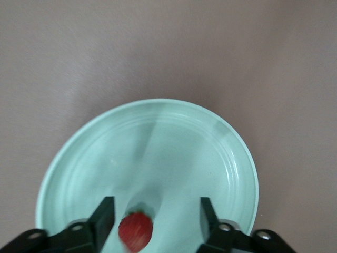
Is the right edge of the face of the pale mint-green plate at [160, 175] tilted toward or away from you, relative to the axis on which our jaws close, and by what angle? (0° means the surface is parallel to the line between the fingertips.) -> 12° away from me
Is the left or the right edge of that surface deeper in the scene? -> The right edge
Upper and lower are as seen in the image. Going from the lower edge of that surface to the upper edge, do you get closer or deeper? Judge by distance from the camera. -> Closer
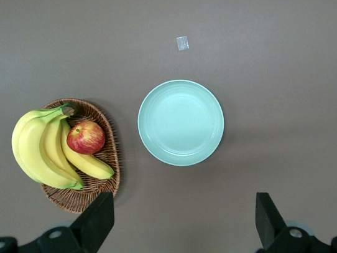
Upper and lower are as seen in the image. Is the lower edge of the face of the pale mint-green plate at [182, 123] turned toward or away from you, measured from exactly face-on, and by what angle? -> 9° away from me
